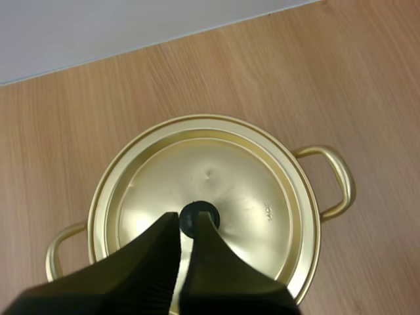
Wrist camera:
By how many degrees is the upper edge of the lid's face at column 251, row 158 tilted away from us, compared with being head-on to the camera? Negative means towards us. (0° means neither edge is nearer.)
12
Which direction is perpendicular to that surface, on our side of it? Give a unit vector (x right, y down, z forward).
[-0.12, -0.22, -0.97]
